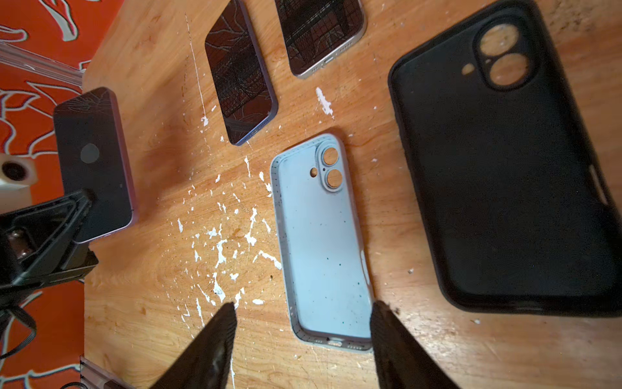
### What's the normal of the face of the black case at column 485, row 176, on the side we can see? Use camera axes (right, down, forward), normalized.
[-0.54, -0.01, -0.84]

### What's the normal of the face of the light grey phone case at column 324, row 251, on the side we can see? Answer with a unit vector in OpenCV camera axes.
[-0.53, -0.02, -0.85]

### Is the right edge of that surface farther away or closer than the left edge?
closer

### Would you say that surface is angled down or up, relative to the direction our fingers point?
up

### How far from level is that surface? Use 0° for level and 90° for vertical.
0 degrees

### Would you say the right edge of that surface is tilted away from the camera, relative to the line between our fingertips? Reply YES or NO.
NO

